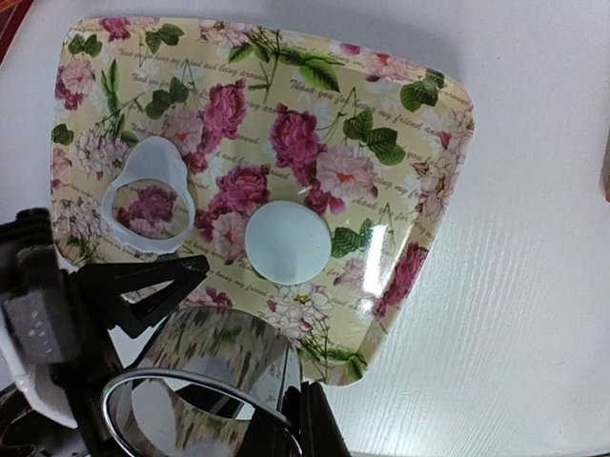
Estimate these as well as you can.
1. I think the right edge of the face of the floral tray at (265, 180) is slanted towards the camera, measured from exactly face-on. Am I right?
Yes
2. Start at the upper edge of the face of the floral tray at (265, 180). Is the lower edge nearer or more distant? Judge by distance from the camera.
More distant
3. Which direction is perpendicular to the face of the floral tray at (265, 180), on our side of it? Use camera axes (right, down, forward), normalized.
(-0.23, 0.31, -0.92)
